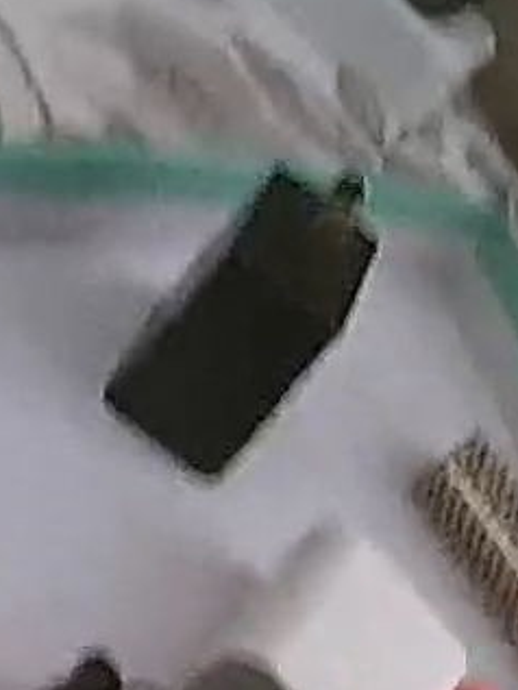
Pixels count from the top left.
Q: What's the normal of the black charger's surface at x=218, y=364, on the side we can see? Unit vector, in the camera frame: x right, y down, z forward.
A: (-0.24, 0.53, -0.81)
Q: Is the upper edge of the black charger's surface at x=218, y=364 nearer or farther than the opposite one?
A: nearer
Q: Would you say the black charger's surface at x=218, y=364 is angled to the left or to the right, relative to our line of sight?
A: to the left
